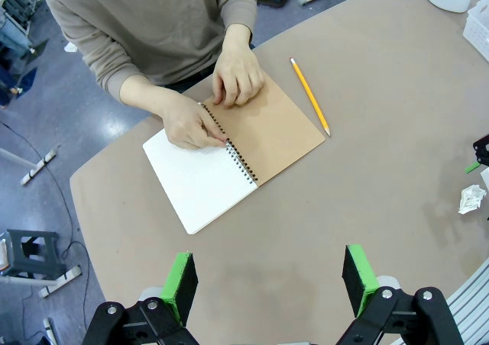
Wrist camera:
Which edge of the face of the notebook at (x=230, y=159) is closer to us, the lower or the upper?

Lower

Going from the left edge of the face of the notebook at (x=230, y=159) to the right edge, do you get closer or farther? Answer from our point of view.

Closer

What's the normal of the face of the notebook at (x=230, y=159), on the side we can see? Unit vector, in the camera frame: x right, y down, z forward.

(-0.22, -0.30, -0.93)

